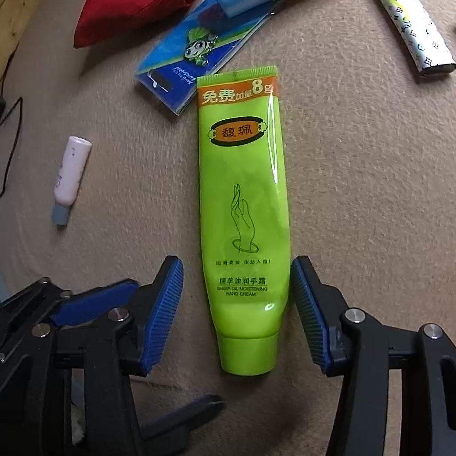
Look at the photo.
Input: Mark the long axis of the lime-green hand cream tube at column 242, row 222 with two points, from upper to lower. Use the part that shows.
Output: column 231, row 67 and column 253, row 375
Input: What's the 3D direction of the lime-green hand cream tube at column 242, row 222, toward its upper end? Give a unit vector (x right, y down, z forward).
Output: (-0.06, -1.00, 0.06)
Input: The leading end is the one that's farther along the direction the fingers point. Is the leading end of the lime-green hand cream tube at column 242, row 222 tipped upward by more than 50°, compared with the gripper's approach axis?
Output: yes
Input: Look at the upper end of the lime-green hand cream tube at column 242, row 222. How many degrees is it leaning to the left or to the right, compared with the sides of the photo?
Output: left by 4°
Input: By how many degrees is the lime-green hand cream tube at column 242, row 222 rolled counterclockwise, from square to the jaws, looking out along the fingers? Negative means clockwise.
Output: 4
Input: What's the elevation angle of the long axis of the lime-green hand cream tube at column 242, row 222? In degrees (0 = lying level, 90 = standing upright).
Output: 3°
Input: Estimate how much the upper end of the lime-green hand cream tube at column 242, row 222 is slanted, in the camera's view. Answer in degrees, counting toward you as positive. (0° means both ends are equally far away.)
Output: -7
